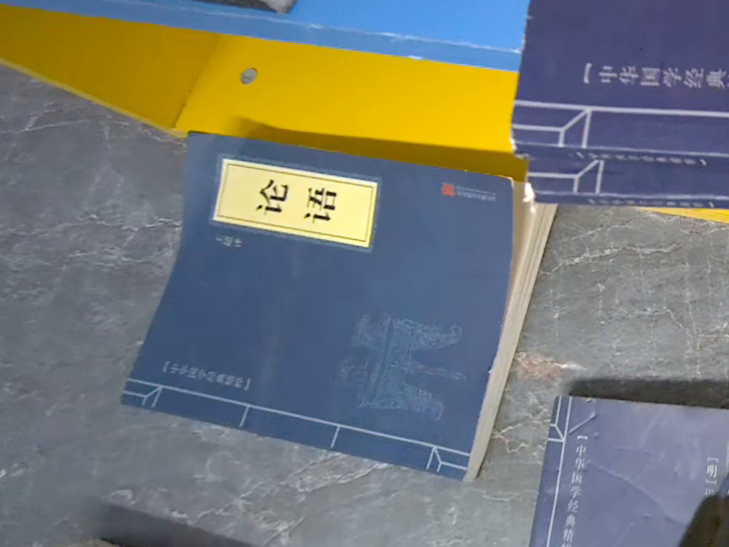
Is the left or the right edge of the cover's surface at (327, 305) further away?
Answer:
The left edge.
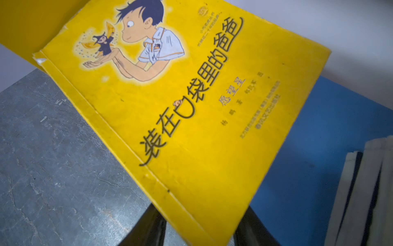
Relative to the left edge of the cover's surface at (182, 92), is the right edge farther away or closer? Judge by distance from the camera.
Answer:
Closer.
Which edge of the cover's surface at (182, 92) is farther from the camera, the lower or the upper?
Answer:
The upper edge.
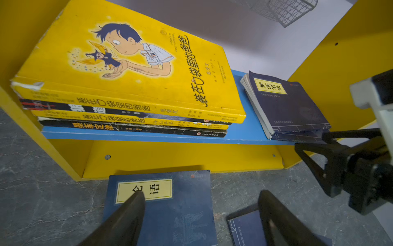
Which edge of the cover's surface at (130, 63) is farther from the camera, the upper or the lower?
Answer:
The upper edge.
